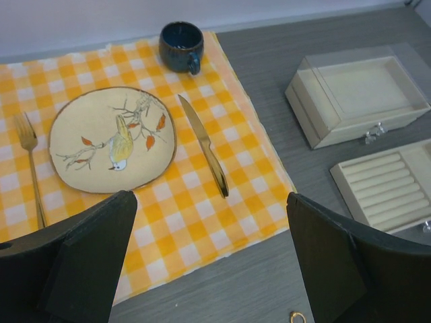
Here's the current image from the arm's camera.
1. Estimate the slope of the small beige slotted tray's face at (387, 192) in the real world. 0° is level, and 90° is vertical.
0°.
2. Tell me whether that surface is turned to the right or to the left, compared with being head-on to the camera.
Right.
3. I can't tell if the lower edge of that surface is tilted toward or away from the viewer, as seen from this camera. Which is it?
Toward.
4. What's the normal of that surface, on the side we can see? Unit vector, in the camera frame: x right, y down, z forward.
(0.14, -0.42, -0.90)
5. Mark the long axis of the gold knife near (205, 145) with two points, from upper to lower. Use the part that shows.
(182, 93) and (228, 196)
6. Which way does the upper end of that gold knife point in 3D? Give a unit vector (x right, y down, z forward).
(-0.38, -0.86, 0.35)
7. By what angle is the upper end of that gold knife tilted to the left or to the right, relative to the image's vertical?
Left by 24°.
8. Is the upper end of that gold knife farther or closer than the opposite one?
Farther.
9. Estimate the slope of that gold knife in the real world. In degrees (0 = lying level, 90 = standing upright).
0°.
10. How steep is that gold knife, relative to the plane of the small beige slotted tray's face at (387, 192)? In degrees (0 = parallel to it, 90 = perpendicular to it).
0°.
